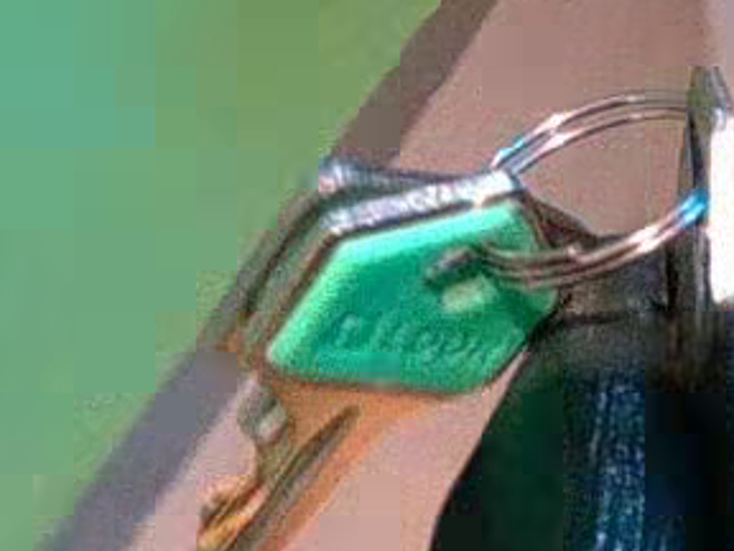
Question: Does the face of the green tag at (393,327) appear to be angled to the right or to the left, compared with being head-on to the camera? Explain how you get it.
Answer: Normal (right, down, forward): (0.15, 0.56, -0.81)
Result: right

